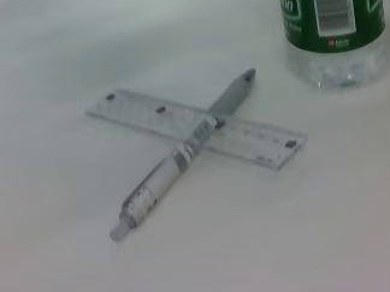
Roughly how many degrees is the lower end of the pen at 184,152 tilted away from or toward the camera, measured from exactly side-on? Toward by 37 degrees.
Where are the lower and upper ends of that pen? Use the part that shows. 110,237 and 255,70
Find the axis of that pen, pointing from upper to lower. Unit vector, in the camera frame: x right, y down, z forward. x=-0.53, y=0.60, z=-0.60
